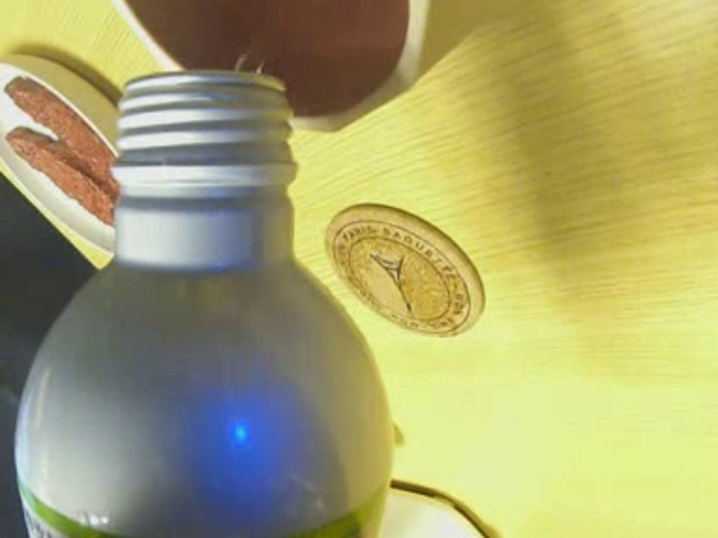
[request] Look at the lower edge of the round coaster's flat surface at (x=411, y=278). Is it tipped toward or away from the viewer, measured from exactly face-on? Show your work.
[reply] Normal (right, down, forward): [-0.43, 0.64, -0.64]
Result: away
